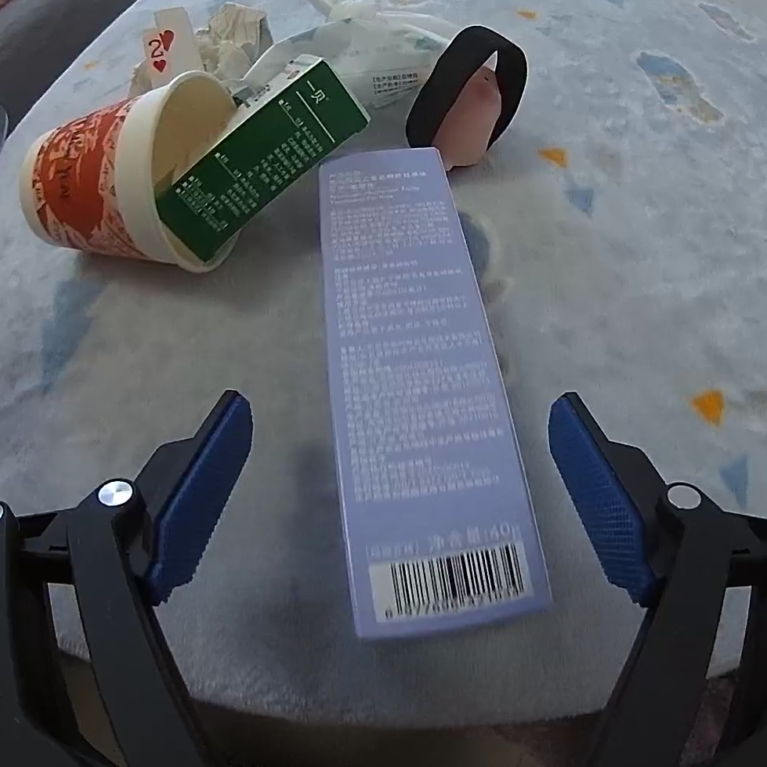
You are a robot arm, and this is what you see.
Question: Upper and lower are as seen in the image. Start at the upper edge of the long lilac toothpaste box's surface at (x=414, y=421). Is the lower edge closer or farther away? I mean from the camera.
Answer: closer

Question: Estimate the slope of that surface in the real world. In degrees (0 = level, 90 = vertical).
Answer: 1°

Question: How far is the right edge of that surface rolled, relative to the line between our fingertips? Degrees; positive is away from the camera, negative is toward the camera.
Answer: 0

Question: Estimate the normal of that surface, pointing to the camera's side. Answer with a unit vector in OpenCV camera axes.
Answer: [-0.03, -0.40, -0.92]

